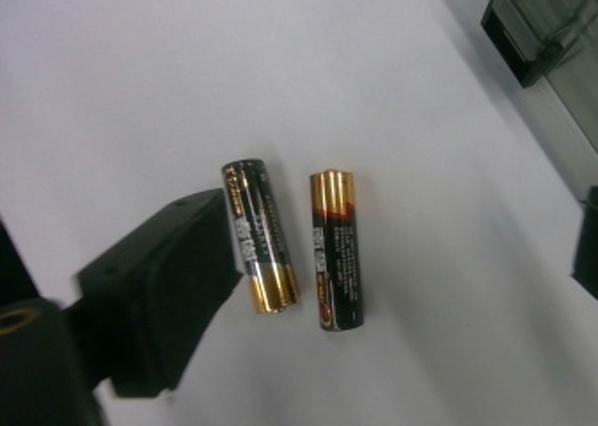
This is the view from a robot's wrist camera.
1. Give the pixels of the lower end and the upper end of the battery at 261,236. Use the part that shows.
280,311 and 241,160
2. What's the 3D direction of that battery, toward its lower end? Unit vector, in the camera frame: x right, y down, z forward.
x=0.25, y=0.97, z=-0.08
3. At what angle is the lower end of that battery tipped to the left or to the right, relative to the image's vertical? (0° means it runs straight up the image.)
right by 14 degrees
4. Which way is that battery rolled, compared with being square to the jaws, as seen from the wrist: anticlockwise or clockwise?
anticlockwise
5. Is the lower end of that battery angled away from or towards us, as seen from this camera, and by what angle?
towards by 3 degrees
